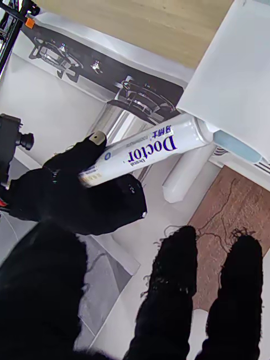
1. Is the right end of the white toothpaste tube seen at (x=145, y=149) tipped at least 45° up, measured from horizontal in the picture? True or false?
False
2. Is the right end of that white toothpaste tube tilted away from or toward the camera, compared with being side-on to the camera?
Toward
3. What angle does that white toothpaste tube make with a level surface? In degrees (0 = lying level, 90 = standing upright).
46°
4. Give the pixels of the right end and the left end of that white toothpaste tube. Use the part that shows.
(x=207, y=121) and (x=79, y=178)
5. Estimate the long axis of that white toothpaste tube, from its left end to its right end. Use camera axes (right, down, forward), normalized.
x=0.75, y=-0.32, z=-0.58
